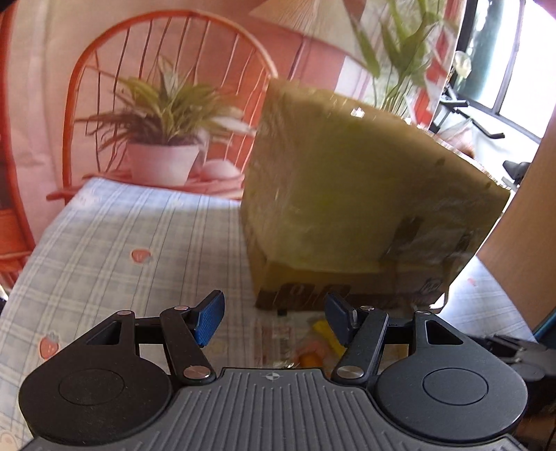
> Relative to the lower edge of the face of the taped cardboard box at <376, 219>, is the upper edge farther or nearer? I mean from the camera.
Nearer.
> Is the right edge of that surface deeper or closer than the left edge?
Deeper.
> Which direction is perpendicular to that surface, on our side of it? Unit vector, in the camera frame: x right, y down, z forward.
(0.14, 0.60, -0.78)
